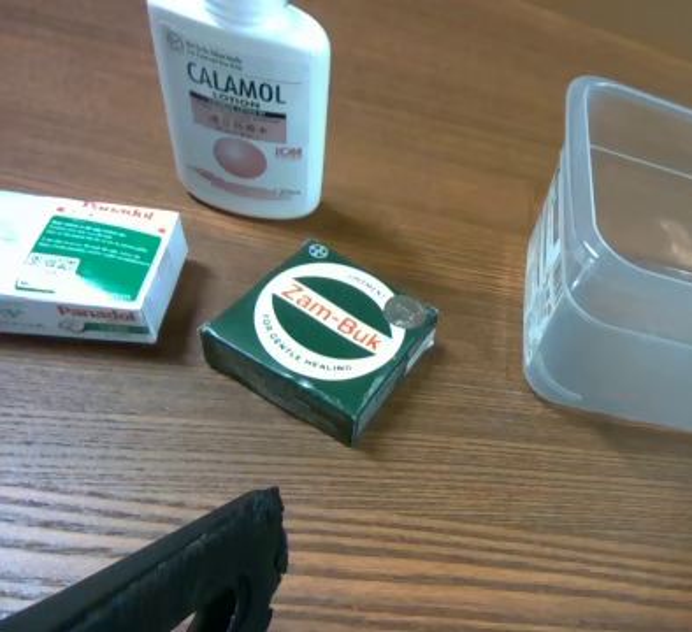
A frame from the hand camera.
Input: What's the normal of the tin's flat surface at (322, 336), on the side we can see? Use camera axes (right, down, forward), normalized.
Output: [0.10, -0.57, -0.82]
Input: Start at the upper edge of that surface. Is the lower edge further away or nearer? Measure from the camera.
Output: Nearer.
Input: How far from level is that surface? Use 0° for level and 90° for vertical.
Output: 3 degrees.
